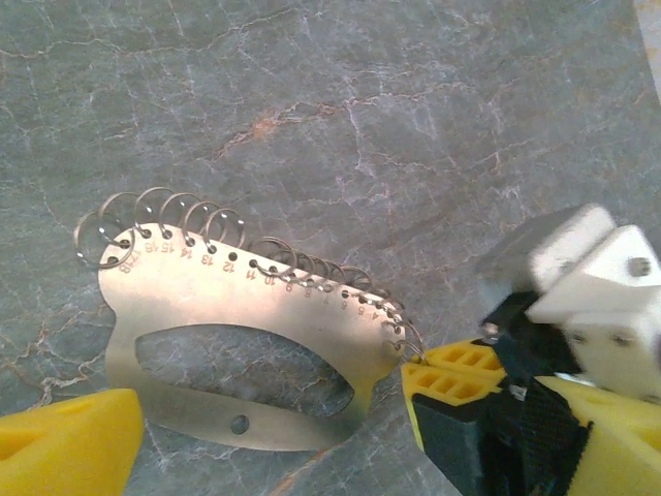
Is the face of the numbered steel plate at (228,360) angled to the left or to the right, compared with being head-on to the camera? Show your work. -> Normal (right, down, forward): (0.51, -0.18, -0.84)
Result: right
